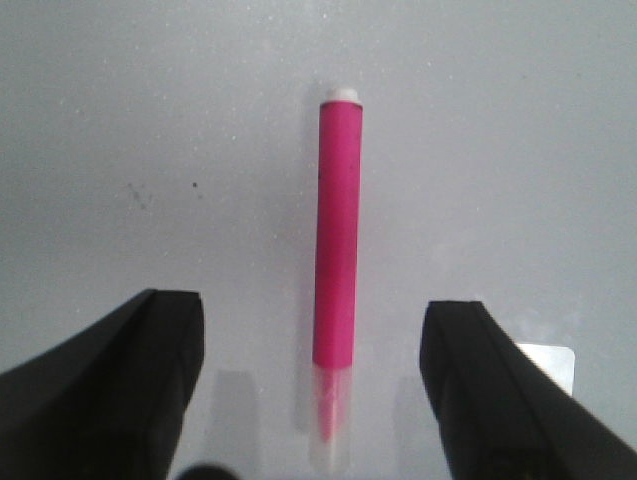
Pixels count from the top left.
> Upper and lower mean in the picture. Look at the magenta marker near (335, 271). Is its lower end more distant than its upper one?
Yep
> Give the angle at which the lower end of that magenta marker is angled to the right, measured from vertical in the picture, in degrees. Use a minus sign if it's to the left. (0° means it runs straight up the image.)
-2
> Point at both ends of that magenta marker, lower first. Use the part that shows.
(327, 471) and (342, 89)
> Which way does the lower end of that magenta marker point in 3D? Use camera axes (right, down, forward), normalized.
(-0.04, 0.99, 0.10)
